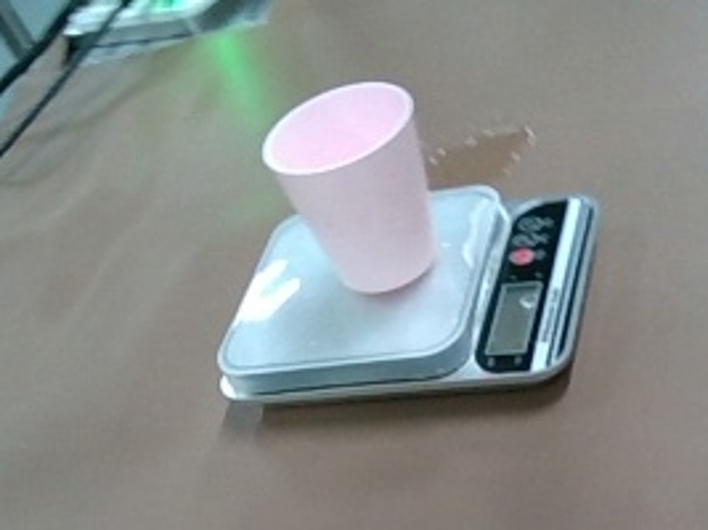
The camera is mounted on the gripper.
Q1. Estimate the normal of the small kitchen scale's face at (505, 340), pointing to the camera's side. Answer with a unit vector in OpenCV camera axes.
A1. x=-0.25, y=-0.78, z=-0.57

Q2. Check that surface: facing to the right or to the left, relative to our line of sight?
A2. left

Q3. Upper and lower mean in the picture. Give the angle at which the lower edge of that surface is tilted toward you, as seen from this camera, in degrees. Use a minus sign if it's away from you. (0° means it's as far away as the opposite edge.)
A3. 49

